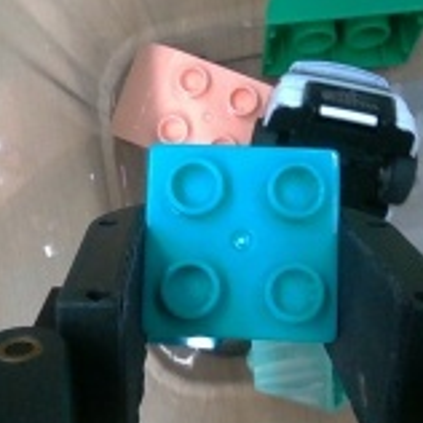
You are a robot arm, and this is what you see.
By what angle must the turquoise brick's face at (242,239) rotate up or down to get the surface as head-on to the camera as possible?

Turn it 3° down

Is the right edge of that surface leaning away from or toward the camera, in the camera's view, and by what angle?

4° away

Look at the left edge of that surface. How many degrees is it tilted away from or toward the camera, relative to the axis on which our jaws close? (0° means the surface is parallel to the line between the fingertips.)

3° away

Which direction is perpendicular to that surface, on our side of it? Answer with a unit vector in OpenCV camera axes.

(0.02, -0.09, -1.00)

